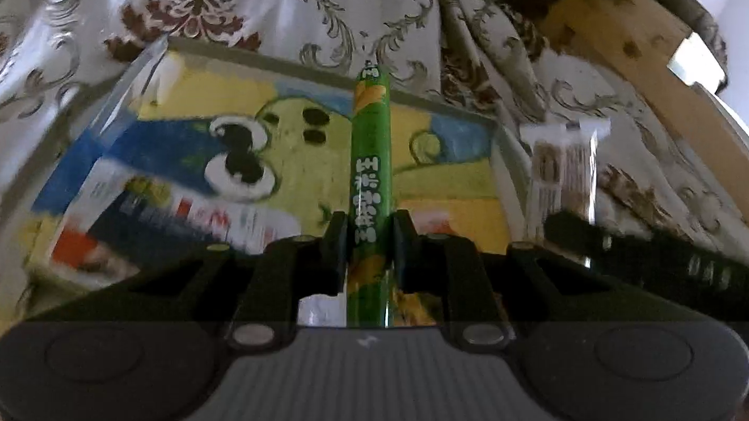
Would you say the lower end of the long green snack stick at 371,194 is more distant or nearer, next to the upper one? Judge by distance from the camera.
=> Nearer.
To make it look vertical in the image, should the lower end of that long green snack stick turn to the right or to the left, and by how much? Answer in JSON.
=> {"turn": "right", "degrees": 1}
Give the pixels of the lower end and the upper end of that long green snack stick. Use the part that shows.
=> 369,326 and 373,60
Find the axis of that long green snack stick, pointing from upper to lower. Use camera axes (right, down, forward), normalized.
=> (-0.01, 0.93, -0.36)
